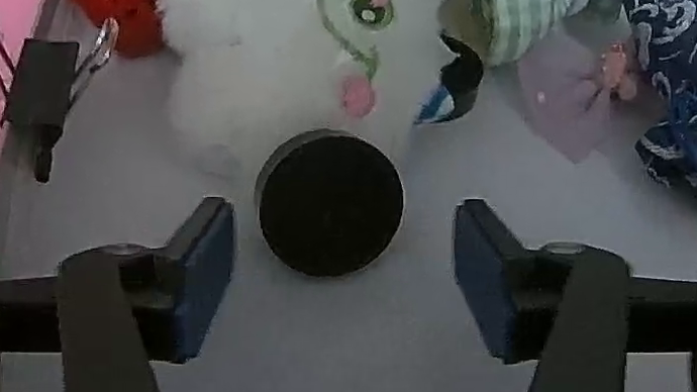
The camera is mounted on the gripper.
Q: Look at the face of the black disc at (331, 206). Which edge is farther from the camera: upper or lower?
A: the lower edge
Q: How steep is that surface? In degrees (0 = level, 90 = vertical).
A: 61 deg
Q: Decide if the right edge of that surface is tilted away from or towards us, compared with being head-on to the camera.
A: away from us
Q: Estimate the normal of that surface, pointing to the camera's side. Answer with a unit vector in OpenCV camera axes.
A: [0.26, 0.30, -0.92]
